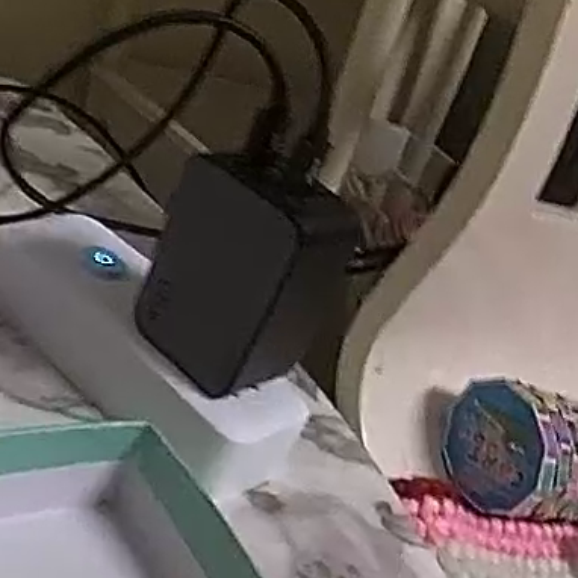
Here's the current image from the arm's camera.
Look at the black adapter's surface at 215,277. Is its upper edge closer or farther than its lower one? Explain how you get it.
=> Normal (right, down, forward): [-0.51, 0.17, -0.84]
Result: Closer
